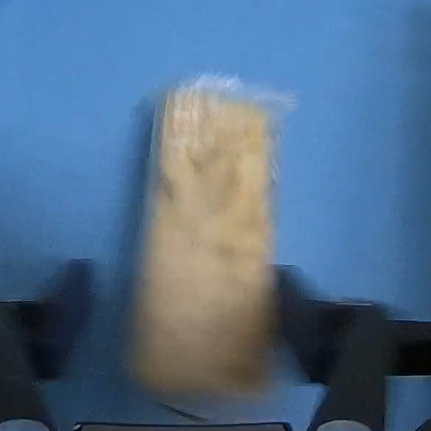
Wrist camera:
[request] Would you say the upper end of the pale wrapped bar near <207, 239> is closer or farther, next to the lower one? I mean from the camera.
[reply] Farther
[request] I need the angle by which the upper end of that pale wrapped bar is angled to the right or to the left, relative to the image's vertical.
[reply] Right by 2 deg
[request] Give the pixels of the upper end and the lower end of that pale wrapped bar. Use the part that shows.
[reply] <211, 79> and <201, 398>
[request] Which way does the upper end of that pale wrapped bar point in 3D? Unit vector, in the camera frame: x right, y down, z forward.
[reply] [0.02, -0.88, 0.48]
